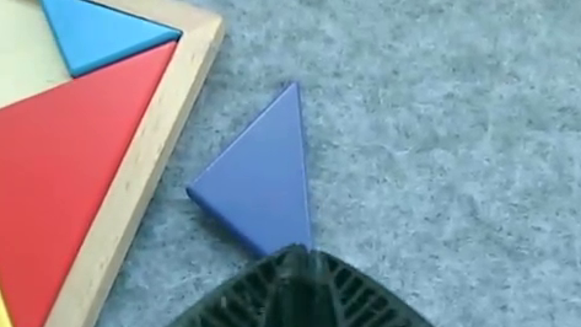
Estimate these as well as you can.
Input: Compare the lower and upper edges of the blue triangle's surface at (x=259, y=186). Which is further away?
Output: The upper edge
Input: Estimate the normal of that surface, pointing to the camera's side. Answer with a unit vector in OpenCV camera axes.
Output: x=0.03, y=-0.28, z=-0.96
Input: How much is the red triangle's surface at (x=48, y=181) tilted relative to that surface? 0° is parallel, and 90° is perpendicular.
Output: 2 degrees
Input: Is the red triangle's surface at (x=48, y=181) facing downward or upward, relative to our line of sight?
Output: Upward
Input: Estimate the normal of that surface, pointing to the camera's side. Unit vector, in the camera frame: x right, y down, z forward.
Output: x=-0.01, y=-0.28, z=-0.96
